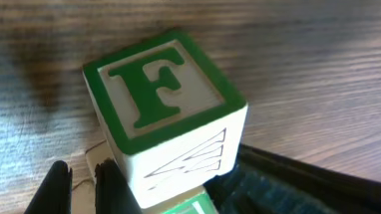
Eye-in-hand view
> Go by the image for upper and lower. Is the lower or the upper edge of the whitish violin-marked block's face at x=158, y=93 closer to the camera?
The lower edge
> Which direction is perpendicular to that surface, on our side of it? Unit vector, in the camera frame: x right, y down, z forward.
[0.08, -0.53, -0.84]
